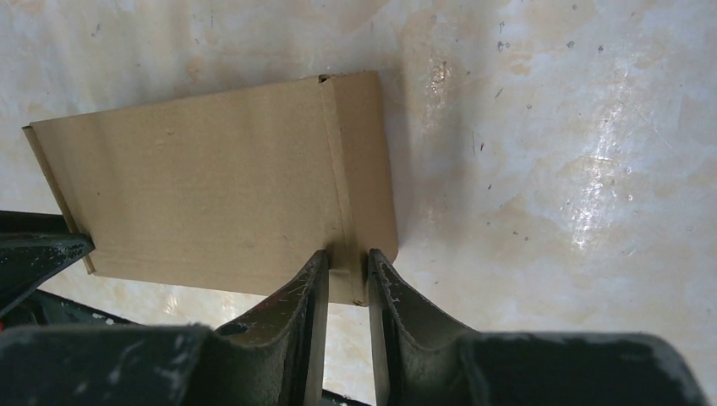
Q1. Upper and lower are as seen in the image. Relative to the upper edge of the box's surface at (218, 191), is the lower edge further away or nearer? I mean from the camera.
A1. further away

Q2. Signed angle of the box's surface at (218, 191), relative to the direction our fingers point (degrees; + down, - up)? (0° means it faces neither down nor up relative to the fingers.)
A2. -27

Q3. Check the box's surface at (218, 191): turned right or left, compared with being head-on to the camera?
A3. left

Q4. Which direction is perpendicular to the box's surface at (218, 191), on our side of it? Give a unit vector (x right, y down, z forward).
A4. (-0.35, 0.35, -0.87)

